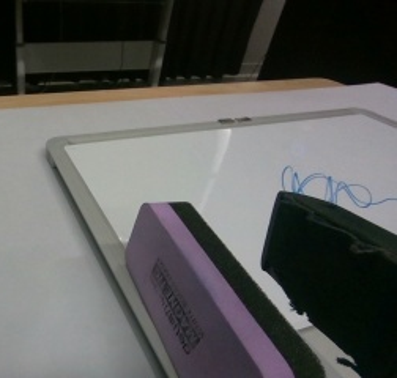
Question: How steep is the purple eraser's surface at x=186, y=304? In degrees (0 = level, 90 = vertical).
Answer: 82 degrees.

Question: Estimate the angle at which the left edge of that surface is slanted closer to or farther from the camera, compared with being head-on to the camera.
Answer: Farther by 57 degrees.

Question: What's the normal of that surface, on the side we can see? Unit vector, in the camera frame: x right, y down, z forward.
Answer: x=-0.81, y=-0.02, z=-0.59

